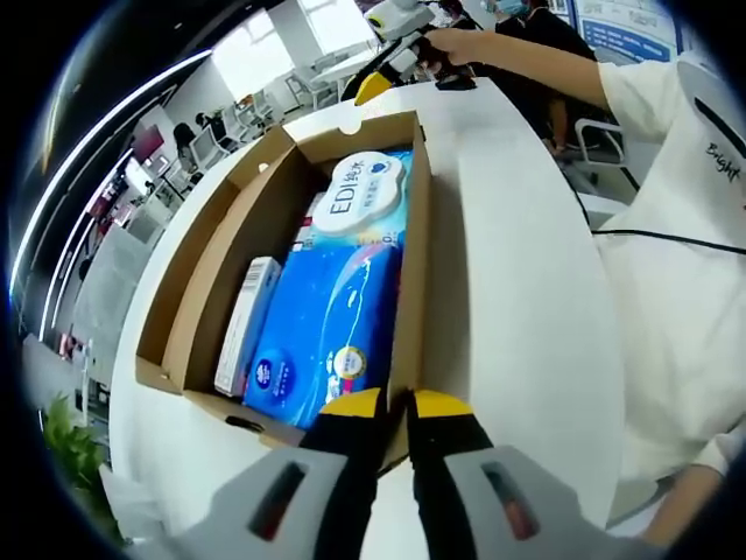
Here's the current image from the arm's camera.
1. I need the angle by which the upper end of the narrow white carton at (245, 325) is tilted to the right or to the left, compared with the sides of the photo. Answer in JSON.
{"direction": "right", "degrees": 18}
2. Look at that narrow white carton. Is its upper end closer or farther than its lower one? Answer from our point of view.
Farther.
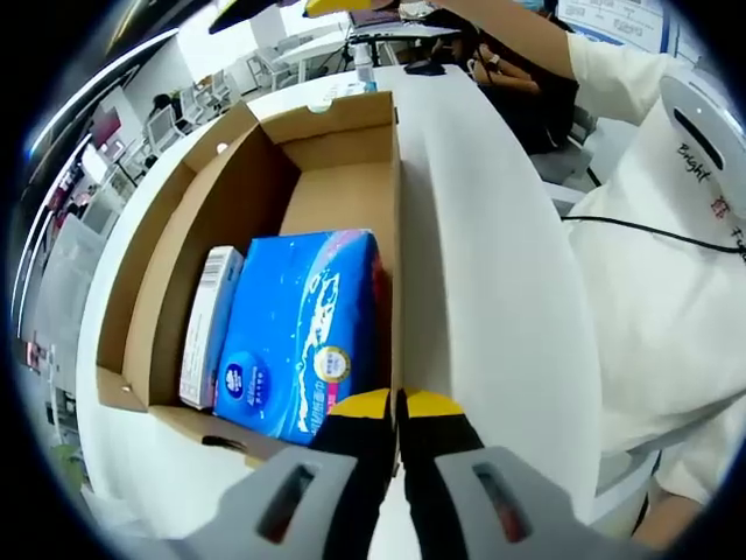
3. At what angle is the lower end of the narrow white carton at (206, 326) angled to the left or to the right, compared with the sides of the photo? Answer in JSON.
{"direction": "left", "degrees": 13}
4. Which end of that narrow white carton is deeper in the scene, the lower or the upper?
Upper.
